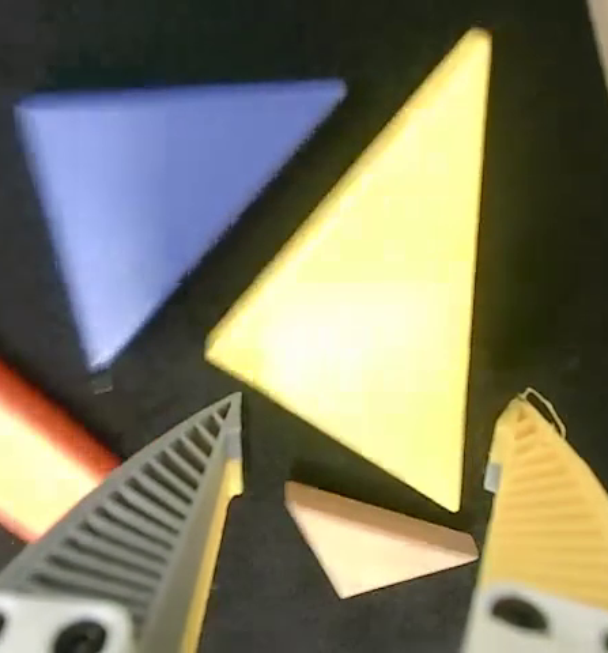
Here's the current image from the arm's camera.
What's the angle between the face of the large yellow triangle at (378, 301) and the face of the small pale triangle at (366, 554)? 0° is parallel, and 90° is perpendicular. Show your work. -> Normal (right, down, forward): [0.05, 0.48, -0.87]
Other normal: [-0.05, 0.50, -0.87]
Result: 6 degrees
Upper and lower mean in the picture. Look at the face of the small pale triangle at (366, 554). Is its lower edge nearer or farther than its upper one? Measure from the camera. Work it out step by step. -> Normal (right, down, forward): [-0.05, 0.50, -0.87]
Result: Farther
